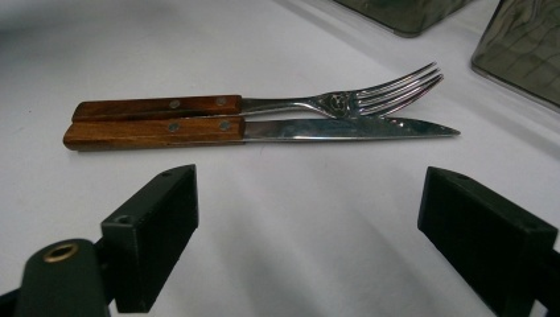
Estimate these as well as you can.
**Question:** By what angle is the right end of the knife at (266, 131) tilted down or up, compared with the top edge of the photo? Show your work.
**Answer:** Ends: right (459, 128); left (63, 135)
Result: up by 1°

